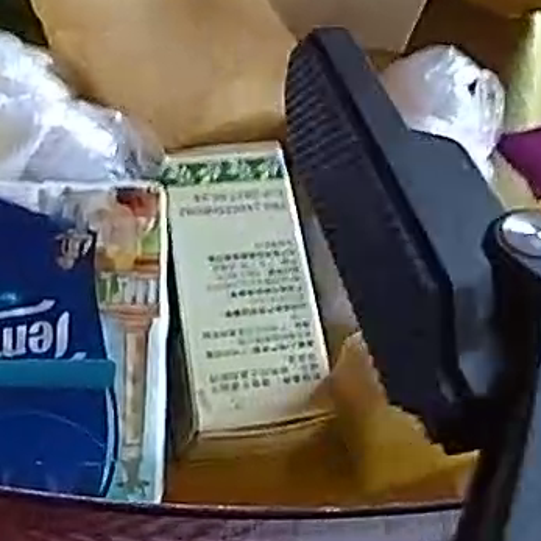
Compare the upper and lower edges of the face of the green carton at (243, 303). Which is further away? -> Upper.
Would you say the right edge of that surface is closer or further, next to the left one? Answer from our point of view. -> Further.
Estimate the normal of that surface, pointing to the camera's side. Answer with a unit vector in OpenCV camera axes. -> (0.22, -0.41, -0.88)
